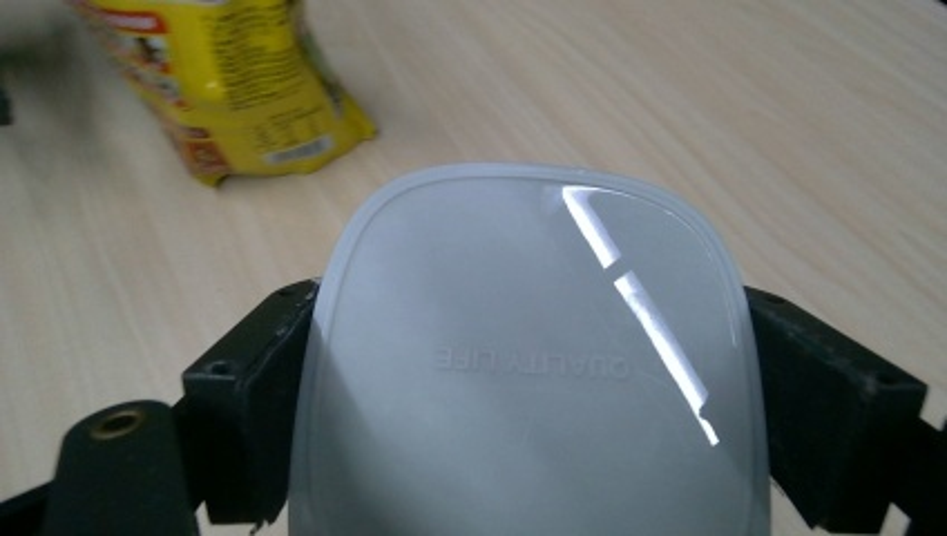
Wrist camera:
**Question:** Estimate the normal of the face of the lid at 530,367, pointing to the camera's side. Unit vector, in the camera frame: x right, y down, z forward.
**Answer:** (0.00, -0.25, -0.97)

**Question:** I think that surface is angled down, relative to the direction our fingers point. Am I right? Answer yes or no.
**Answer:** no

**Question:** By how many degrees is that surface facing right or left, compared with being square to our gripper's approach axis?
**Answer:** 1° left

